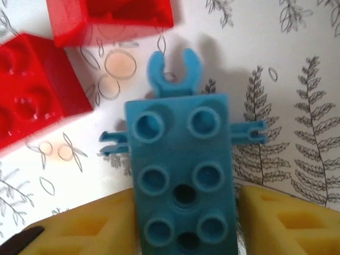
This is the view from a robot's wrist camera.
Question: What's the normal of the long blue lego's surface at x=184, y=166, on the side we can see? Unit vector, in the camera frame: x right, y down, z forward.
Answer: [-0.06, 0.17, -0.98]

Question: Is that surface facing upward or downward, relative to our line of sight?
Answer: downward

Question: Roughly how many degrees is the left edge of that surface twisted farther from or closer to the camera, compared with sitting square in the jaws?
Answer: closer to the camera by 1 degree

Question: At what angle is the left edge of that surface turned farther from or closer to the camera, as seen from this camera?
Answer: 0 degrees

